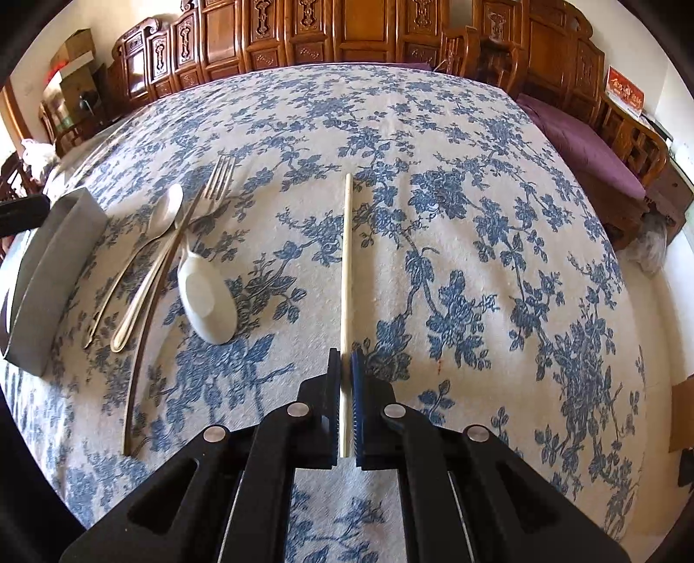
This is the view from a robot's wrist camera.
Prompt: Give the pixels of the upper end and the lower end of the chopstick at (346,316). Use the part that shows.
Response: (347,173) and (344,457)

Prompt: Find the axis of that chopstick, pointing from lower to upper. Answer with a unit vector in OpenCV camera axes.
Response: [0.01, -0.85, 0.53]

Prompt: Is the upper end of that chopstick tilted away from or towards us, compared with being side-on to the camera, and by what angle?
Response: away from us by 34 degrees

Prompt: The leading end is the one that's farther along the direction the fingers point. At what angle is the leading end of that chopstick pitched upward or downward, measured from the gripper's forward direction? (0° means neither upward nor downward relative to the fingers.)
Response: upward by 45 degrees

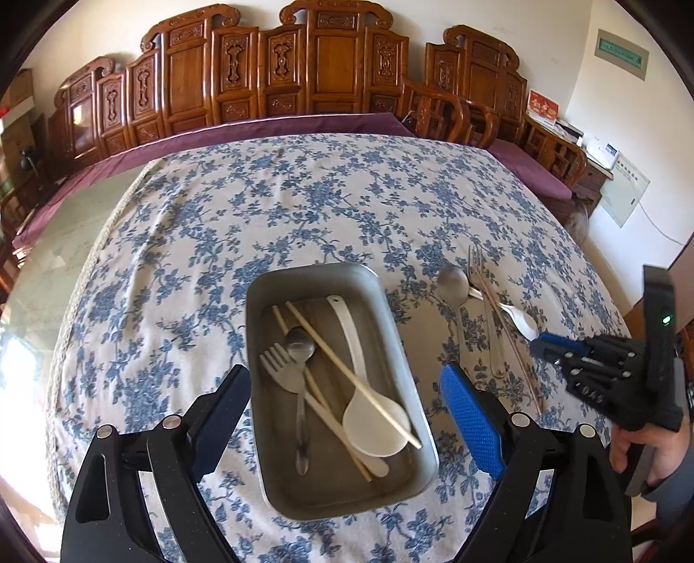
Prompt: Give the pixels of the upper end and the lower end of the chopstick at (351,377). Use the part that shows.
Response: (286,301) and (420,448)

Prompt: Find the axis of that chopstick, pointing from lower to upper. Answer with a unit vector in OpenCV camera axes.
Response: [-0.62, -0.54, 0.57]

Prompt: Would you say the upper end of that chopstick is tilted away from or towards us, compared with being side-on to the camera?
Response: away from us

